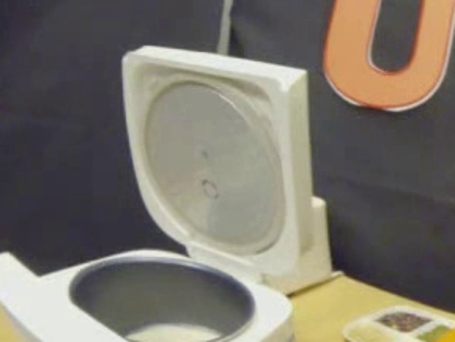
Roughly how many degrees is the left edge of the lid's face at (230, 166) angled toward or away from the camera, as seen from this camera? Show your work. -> Normal (right, down, forward): x=-0.63, y=0.27, z=-0.73
Result: away by 40°
